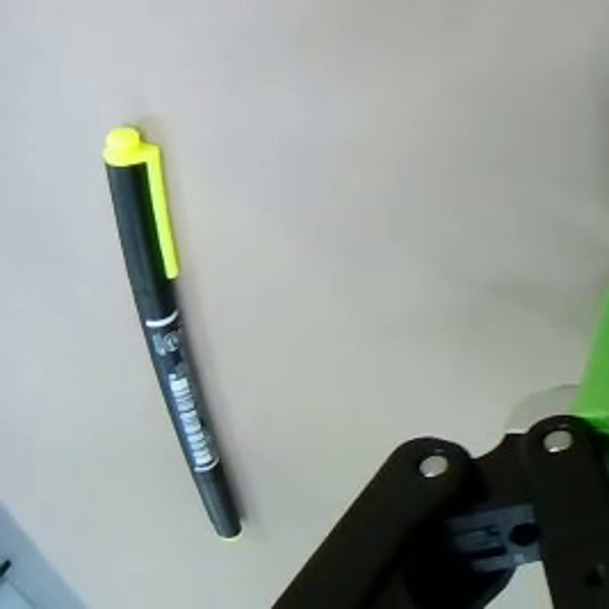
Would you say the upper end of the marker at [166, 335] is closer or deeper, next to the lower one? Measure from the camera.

closer

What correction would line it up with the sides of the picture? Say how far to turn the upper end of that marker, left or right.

turn it 14° right

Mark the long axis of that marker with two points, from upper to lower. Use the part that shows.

[127, 127] and [229, 538]

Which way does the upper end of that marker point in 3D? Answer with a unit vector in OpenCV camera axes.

x=-0.10, y=-0.82, z=-0.56

